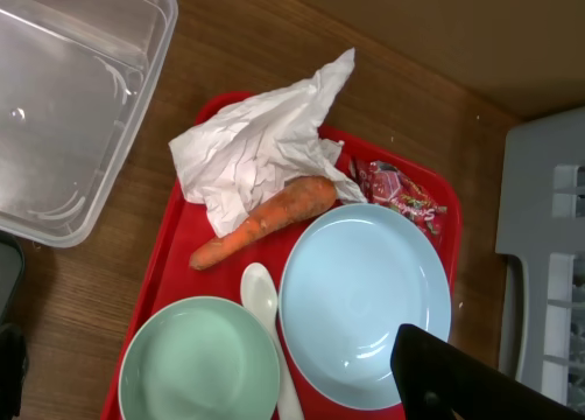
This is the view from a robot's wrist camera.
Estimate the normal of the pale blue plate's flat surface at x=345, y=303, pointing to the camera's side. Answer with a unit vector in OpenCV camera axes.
[0.46, -0.14, -0.88]

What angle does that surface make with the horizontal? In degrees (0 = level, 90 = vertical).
2°

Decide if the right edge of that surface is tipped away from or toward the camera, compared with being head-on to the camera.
away

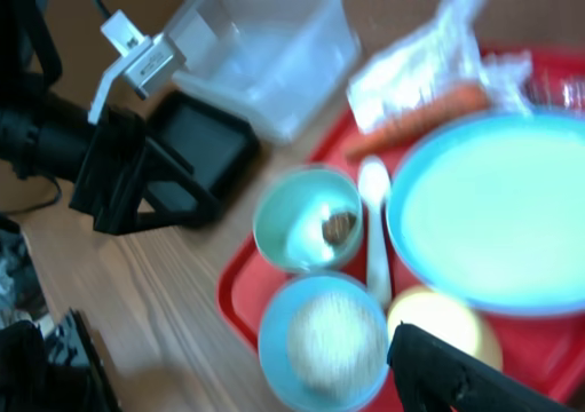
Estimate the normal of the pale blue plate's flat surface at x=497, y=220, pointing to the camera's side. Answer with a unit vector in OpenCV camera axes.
[-0.40, -0.43, -0.81]

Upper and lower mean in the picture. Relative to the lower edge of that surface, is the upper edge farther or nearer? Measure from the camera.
farther

